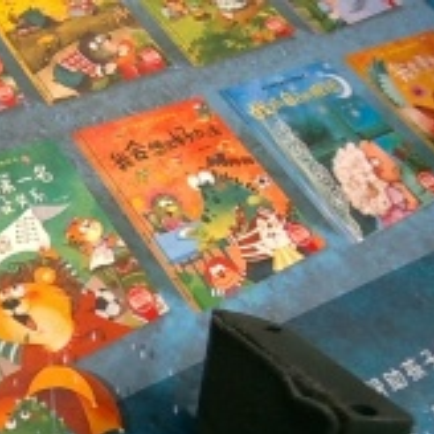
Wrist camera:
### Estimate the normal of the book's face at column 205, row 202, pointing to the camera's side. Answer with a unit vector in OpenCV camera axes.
x=0.42, y=-0.58, z=-0.70

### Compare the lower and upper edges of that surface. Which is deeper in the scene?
upper

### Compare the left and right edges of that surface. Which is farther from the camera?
right

